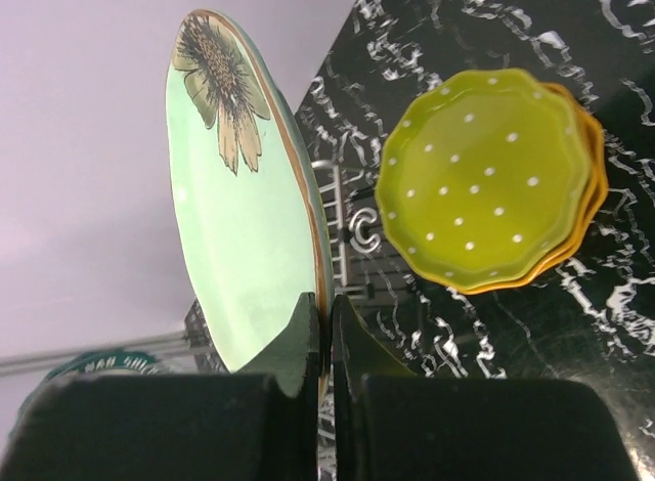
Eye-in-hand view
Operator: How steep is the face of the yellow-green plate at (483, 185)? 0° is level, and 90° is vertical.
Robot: 6 deg
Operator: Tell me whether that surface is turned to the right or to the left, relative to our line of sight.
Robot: Left
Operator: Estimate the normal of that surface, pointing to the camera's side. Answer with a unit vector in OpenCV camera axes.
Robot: (-0.70, 0.02, -0.71)
